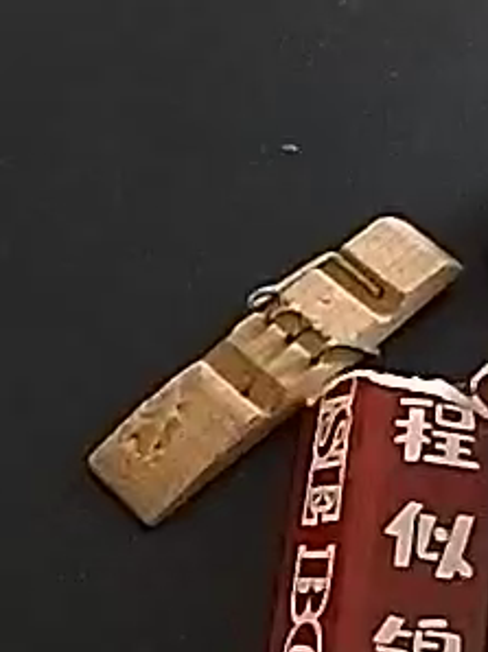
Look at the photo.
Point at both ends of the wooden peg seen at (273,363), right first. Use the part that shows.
(431,228) and (114,497)
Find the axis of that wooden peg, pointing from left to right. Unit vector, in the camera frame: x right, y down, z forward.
(0.70, -0.58, 0.41)
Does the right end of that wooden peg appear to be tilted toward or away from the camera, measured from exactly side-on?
Away.
